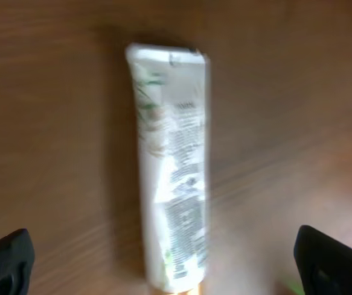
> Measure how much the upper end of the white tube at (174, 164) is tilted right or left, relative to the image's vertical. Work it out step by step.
Ends: upper (171, 43); lower (177, 291)
Result: left by 1°
